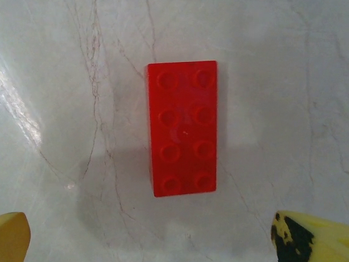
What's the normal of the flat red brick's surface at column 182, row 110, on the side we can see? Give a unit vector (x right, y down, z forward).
(0.20, 0.20, -0.96)
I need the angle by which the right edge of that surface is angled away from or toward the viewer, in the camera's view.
away by 14°
